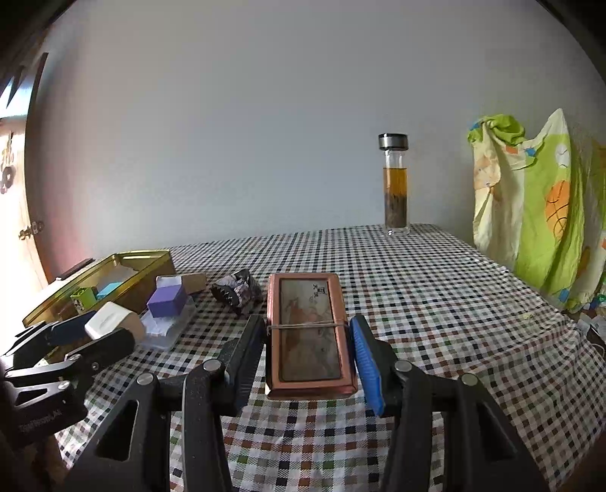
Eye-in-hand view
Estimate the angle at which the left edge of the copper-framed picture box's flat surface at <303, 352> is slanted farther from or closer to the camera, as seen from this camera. 0 degrees.
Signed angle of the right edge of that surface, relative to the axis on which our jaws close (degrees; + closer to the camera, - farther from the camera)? 0
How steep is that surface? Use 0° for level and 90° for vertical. 25 degrees.
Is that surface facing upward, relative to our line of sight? Yes.
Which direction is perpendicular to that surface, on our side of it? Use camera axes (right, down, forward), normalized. [0.00, -0.72, -0.70]
